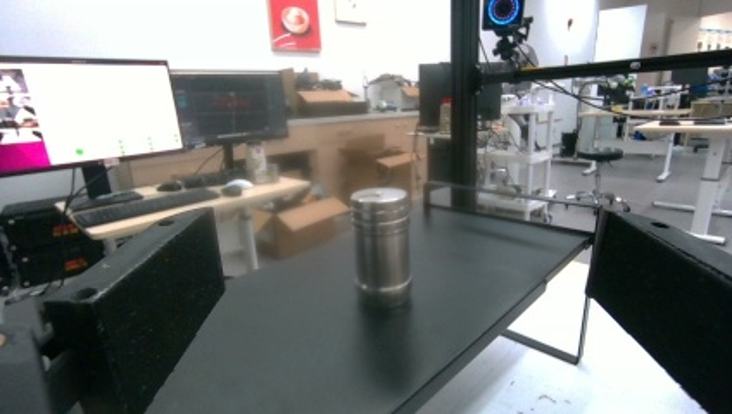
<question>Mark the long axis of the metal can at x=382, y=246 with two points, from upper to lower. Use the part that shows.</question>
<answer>x=381, y=187 and x=383, y=306</answer>
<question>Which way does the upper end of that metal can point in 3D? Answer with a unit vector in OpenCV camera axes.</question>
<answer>[-0.03, -0.97, -0.26]</answer>
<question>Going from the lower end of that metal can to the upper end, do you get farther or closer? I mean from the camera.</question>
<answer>closer</answer>
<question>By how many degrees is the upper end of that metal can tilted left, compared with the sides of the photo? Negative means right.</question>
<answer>1</answer>
